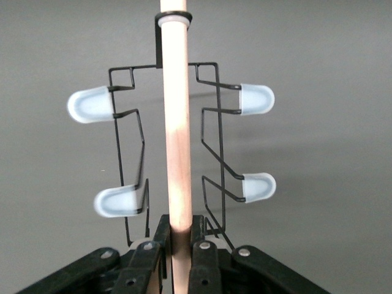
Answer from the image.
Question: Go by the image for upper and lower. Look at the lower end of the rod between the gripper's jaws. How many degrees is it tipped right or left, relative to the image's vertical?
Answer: 2 degrees right.

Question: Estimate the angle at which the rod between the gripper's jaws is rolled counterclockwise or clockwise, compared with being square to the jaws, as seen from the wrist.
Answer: 0 degrees.

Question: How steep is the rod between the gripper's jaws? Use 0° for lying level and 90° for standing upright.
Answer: 4 degrees.

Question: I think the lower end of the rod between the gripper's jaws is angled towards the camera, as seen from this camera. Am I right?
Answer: No.

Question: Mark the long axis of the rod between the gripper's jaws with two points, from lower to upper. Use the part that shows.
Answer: [182, 293] and [173, 21]

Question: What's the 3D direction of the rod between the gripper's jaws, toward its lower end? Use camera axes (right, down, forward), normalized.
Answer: (0.02, 0.99, 0.13)

